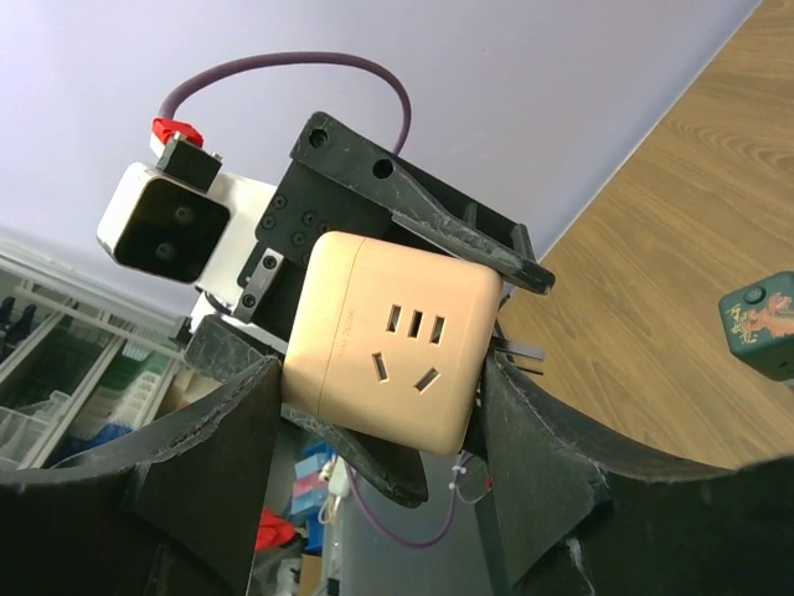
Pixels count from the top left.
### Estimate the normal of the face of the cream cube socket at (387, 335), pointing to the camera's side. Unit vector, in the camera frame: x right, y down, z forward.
[-0.16, -0.07, -0.98]

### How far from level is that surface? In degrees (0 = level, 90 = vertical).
60 deg

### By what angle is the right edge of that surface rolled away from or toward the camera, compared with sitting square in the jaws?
toward the camera by 9 deg

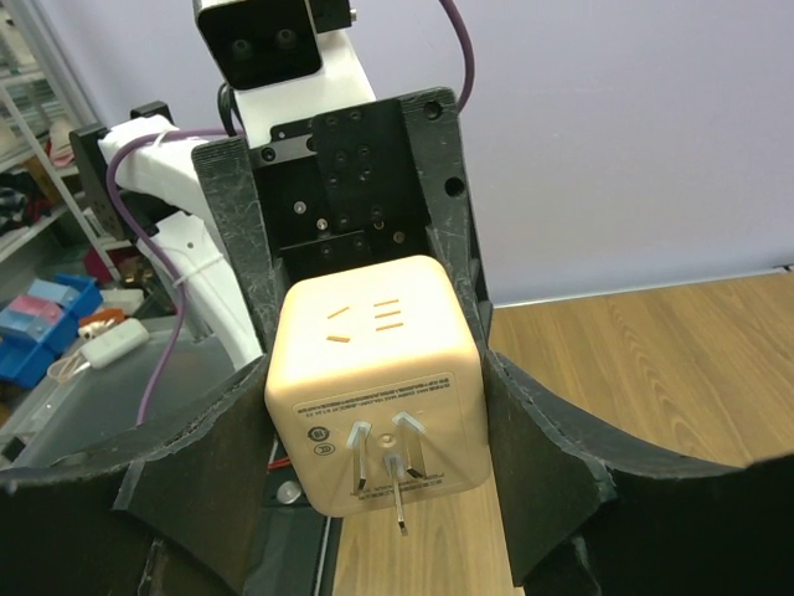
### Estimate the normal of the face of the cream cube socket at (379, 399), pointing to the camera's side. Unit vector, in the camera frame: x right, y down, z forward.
[0.08, 0.40, -0.91]

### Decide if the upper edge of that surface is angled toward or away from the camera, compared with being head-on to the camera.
toward the camera

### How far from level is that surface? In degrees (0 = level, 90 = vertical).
80 deg

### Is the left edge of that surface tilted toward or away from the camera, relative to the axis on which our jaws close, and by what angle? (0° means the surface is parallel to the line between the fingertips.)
toward the camera by 5 deg

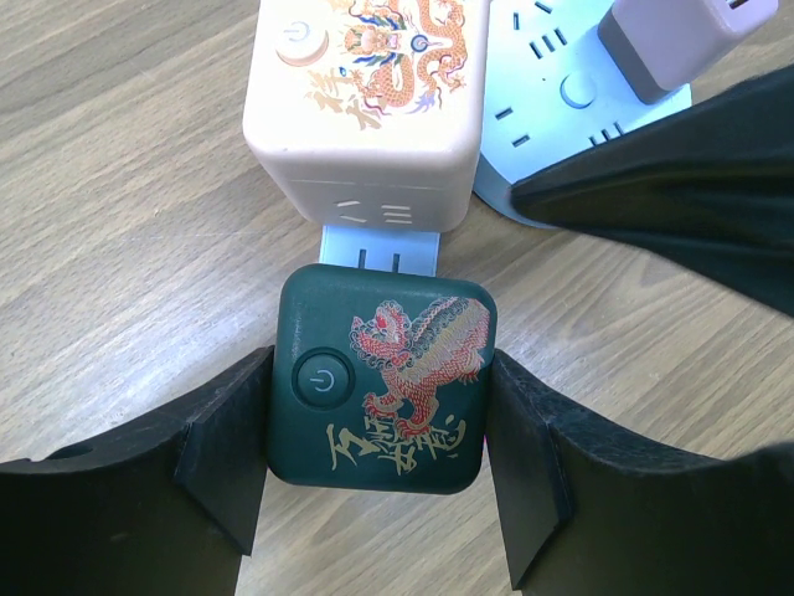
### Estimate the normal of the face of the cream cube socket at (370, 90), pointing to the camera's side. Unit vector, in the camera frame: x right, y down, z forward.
[-0.01, -0.07, -1.00]

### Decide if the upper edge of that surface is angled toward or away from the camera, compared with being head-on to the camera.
away from the camera

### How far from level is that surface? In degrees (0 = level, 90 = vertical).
10 deg

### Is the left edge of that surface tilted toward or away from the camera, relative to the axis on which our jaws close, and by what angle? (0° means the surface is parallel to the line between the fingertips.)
0 deg

